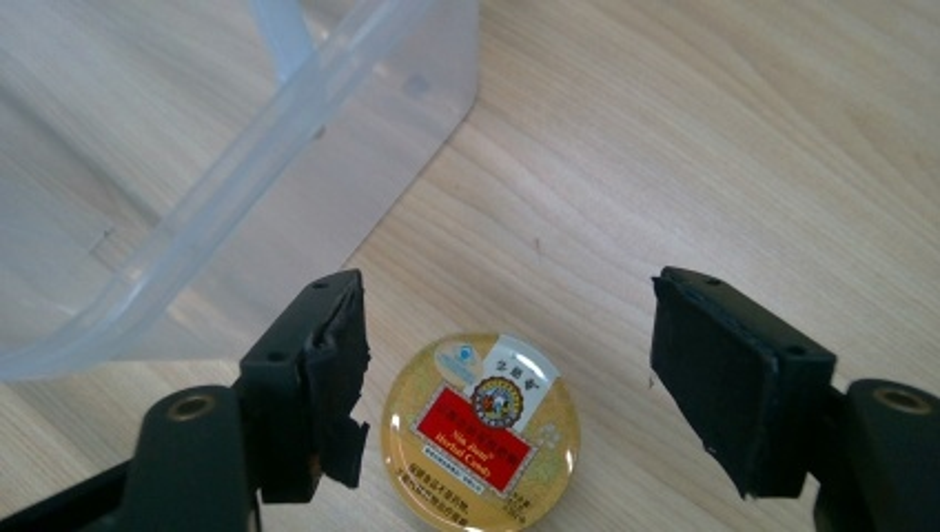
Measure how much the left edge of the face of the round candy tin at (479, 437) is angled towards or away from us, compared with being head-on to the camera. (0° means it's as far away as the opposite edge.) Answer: 0°
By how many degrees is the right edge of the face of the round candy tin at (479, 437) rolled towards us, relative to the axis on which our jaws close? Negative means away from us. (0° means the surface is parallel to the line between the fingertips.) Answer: 2
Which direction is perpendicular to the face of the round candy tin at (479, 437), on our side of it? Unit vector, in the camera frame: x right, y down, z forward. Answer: (-0.03, -0.25, -0.97)
